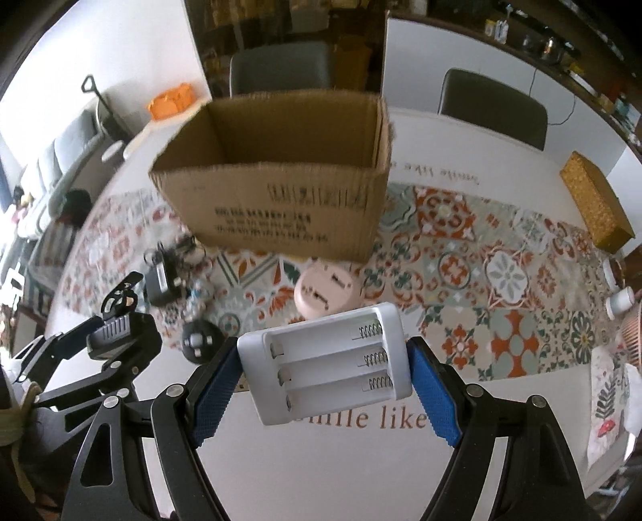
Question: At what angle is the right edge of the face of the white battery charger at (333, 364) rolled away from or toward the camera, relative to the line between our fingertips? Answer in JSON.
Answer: {"direction": "toward", "degrees": 1}

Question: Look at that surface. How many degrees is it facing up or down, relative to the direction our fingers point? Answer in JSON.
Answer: {"direction": "up", "degrees": 19}

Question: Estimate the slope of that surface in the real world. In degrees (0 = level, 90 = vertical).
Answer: 21°

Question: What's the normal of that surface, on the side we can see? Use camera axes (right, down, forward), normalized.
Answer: (-0.02, -0.14, -0.99)

